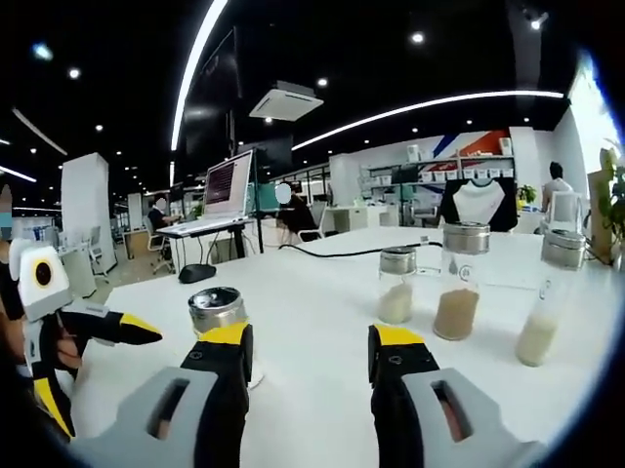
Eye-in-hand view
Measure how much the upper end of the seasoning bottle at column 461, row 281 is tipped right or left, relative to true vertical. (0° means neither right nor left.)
2 degrees left

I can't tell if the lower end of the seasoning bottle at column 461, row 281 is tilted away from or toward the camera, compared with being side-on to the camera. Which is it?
away

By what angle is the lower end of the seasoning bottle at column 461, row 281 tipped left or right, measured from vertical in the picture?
6 degrees left

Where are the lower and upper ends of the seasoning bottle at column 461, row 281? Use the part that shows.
column 450, row 339 and column 463, row 222

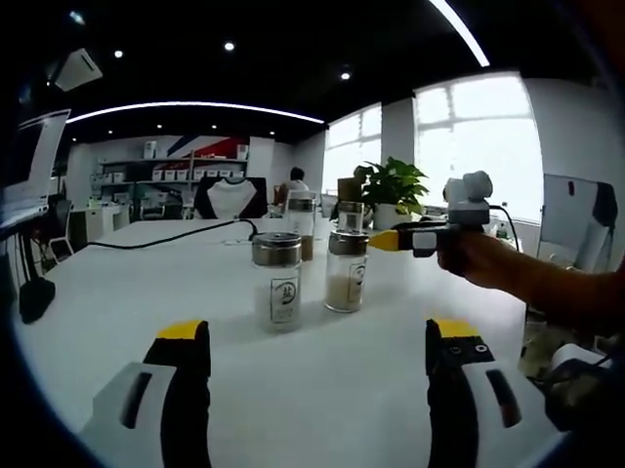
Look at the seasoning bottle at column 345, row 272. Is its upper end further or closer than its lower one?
closer

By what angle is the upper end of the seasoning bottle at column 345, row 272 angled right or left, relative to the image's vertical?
6 degrees right

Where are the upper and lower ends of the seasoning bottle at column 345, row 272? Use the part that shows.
column 349, row 231 and column 340, row 312

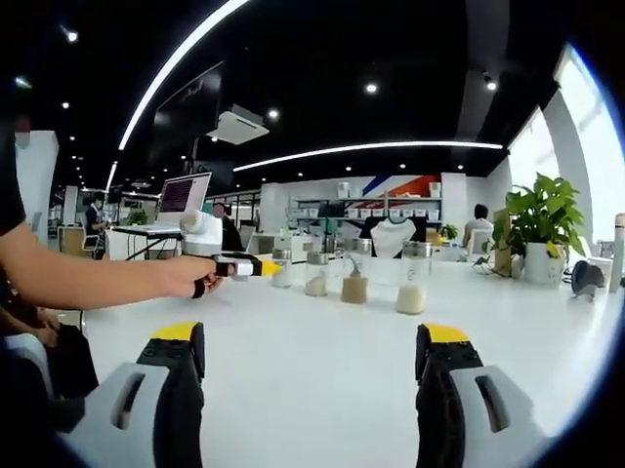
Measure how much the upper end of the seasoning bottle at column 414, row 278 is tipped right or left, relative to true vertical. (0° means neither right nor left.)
1 degree right

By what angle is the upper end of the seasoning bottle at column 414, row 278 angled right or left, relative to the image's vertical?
7 degrees right

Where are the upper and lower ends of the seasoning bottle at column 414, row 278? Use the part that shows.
column 418, row 241 and column 409, row 314

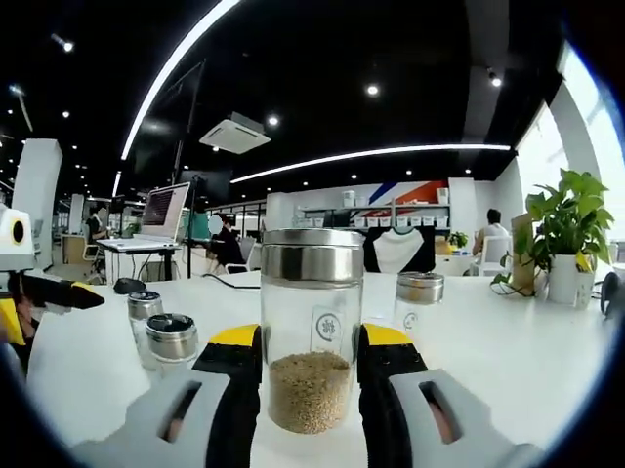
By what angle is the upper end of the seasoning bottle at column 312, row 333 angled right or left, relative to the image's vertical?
0 degrees

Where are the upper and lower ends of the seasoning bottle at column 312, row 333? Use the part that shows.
column 313, row 229 and column 311, row 433

